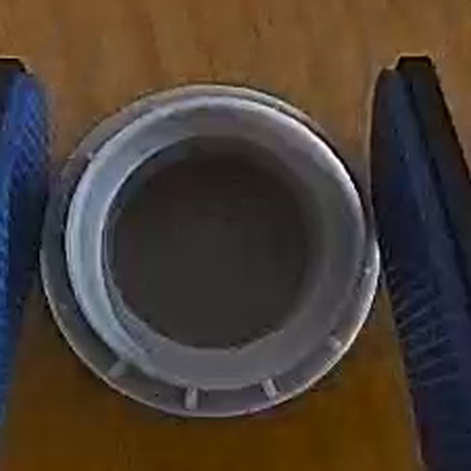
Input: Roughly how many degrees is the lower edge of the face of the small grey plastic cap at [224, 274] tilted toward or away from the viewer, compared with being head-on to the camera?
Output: away by 2°
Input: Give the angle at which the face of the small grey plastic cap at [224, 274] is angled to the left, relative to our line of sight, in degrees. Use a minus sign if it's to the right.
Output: 5
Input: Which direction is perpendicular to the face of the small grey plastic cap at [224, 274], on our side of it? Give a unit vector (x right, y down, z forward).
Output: [-0.07, 0.01, -1.00]
